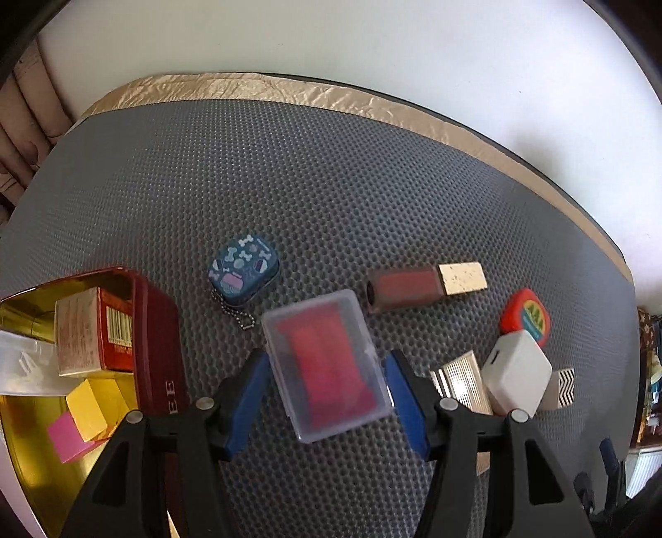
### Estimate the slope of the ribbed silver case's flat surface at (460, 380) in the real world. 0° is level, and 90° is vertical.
11 degrees

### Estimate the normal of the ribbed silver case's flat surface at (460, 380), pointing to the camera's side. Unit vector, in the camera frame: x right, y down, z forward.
(-0.08, -0.39, -0.92)

